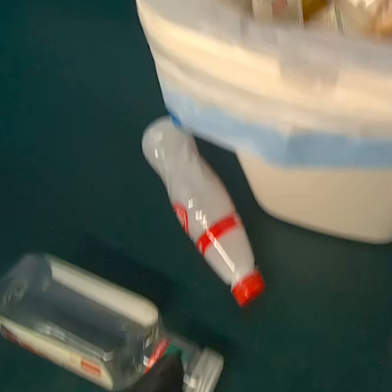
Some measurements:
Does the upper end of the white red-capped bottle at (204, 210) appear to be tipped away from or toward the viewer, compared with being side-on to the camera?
Away from the viewer.

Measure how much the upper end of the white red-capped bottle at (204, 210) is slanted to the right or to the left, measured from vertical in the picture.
30 degrees to the left.

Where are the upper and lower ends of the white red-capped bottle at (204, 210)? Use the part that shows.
(154, 121) and (254, 297)

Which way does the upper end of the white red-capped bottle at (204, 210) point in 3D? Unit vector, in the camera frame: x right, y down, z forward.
x=-0.47, y=-0.79, z=0.39

